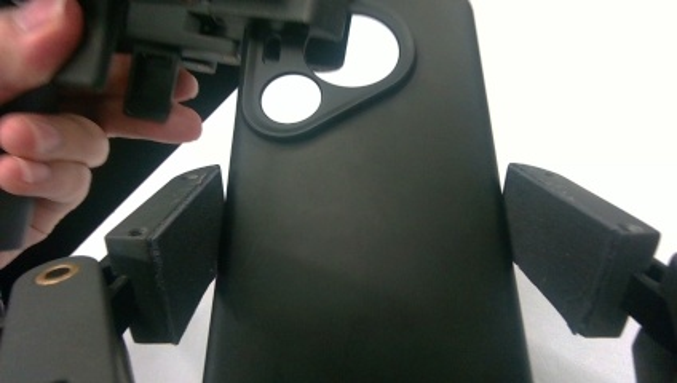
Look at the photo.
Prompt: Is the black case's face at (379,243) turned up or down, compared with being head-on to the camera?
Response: Up.

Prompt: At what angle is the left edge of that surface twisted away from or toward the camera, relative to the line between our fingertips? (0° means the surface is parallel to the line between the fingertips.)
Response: Away by 1 degree.

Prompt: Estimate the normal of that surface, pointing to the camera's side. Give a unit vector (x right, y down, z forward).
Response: (0.00, -0.34, -0.94)

